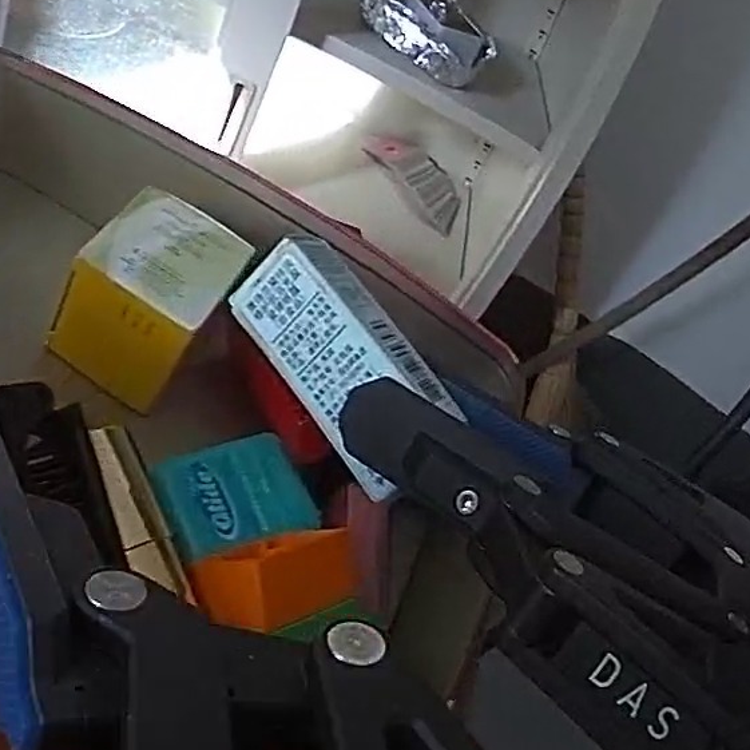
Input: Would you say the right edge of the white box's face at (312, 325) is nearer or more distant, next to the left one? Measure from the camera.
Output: Nearer.
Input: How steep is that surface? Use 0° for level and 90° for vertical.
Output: 73 degrees.
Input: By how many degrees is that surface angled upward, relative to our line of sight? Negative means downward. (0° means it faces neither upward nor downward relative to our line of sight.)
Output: -6
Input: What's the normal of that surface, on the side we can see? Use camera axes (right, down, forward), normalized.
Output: x=-0.37, y=0.14, z=-0.92
